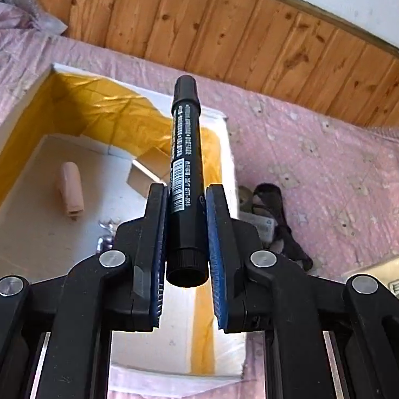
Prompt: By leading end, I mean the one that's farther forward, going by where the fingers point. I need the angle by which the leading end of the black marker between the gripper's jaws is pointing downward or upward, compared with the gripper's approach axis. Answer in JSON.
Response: {"direction": "up", "degrees": 16}

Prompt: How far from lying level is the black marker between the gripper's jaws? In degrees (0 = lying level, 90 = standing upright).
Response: 4°

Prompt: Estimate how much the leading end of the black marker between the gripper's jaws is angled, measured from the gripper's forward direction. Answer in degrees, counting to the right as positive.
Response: 1

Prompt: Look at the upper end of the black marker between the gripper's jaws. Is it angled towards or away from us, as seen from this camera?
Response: away

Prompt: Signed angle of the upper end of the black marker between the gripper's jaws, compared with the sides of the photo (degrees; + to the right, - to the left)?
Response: 0

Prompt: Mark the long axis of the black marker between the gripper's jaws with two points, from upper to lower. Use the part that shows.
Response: [185, 75] and [187, 288]

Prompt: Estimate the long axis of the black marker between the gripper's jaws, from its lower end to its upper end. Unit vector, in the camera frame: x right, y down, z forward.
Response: [-0.03, -0.73, 0.68]

